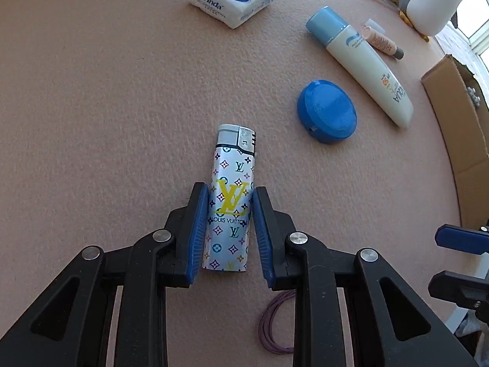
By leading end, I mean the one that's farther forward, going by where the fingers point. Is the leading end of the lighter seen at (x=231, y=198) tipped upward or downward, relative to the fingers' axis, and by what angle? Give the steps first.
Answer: Ends: upper (x=237, y=125); lower (x=224, y=271)
Axis, lower to upper (right, down, forward): [0.07, -0.97, 0.24]
Fingers: [-0.07, -0.48, 0.88]
Result: 48° up
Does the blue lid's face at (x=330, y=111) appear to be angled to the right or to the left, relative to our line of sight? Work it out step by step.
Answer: Normal (right, down, forward): [0.29, -0.18, -0.94]
Result: Right
